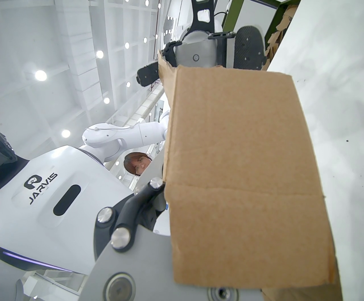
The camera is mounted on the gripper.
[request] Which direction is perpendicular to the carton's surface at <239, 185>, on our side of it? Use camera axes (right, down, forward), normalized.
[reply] [0.02, -0.35, -0.93]
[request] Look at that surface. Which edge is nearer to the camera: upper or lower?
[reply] the lower edge
